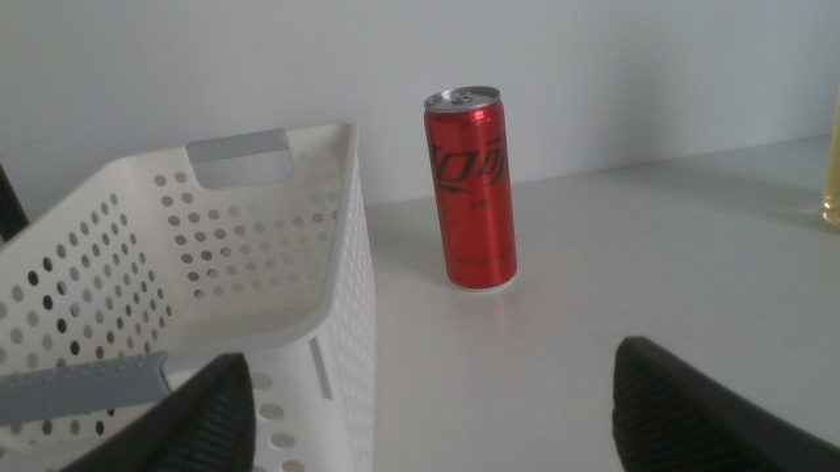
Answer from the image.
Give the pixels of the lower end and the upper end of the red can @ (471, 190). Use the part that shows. (479, 290) and (464, 86)
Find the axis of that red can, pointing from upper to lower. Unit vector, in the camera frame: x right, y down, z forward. (0.11, 0.84, 0.53)
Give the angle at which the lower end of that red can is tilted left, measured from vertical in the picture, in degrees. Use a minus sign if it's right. -4
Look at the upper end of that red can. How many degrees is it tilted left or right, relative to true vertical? right by 3 degrees
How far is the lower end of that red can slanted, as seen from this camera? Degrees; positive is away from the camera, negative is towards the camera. 29
